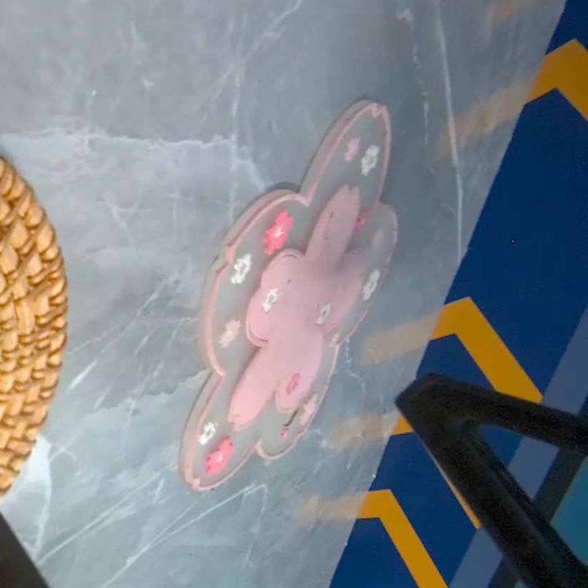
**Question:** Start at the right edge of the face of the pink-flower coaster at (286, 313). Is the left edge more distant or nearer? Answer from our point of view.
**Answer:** Nearer

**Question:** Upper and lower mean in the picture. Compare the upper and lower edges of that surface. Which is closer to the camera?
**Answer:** The upper edge

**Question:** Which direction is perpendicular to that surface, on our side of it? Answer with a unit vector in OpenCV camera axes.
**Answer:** (0.89, 0.33, -0.32)

